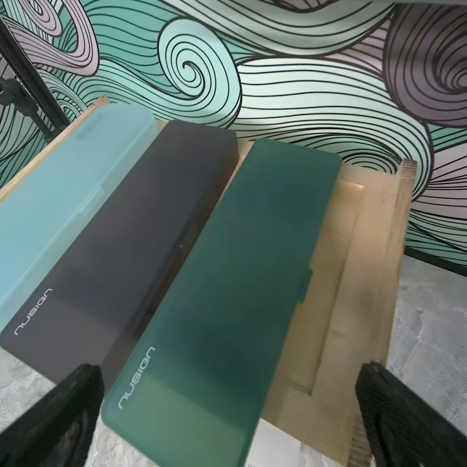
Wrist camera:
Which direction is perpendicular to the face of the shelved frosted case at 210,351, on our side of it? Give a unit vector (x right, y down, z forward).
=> (-0.07, -0.55, -0.83)
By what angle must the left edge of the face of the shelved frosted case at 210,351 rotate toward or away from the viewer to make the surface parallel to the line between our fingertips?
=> Turn it toward the viewer by 6 degrees.
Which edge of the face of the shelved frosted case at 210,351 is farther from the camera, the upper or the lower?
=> Upper.
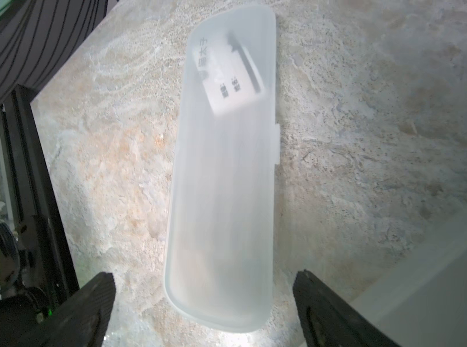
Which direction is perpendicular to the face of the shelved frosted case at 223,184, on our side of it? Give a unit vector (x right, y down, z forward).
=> (-0.24, -0.15, -0.96)
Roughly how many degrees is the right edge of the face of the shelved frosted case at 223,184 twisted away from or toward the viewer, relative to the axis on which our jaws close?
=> Toward by 23 degrees.
